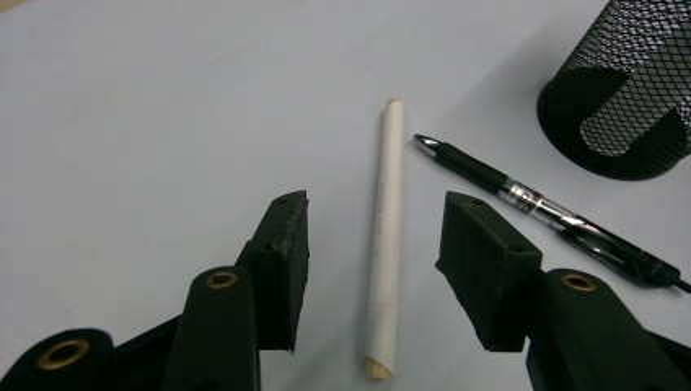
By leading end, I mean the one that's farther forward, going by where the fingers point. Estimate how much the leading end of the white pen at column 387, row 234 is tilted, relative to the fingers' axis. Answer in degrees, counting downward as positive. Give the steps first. Ends: upper column 396, row 100; lower column 377, row 378
Axis, lower to upper (right, down, forward): x=0.12, y=-0.88, z=0.46
Fingers: x=0.00, y=-0.30, z=0.95
Result: -45
